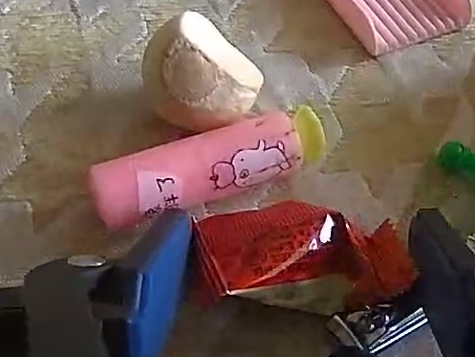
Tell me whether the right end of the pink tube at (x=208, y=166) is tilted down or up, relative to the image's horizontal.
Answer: Up
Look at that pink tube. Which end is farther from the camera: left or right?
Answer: Right
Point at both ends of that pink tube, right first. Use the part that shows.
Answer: (x=323, y=131) and (x=92, y=200)
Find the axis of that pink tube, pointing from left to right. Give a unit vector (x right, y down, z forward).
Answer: x=0.90, y=-0.29, z=0.32
